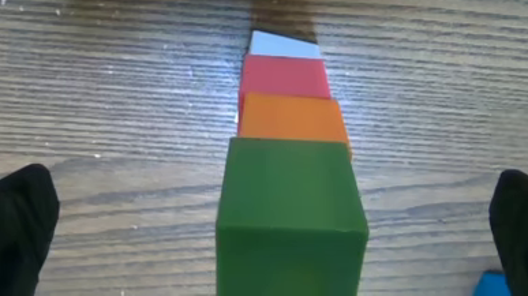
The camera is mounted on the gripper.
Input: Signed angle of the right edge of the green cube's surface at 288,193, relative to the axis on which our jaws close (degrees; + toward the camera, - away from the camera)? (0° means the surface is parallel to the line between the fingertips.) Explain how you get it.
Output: Normal (right, down, forward): x=0.03, y=-0.79, z=-0.61
Line between the fingertips: x=1.00, y=0.03, z=-0.02
Result: -1
